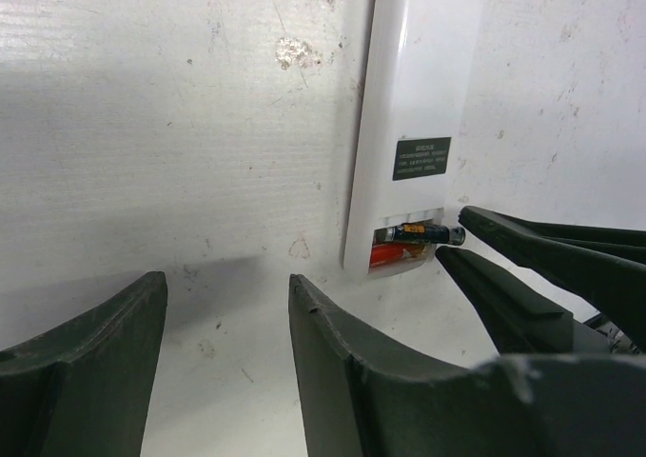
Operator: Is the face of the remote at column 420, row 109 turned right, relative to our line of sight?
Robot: Yes
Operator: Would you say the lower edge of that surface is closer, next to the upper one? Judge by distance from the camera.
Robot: No
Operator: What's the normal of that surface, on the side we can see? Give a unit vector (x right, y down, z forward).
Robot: x=0.64, y=0.29, z=-0.71
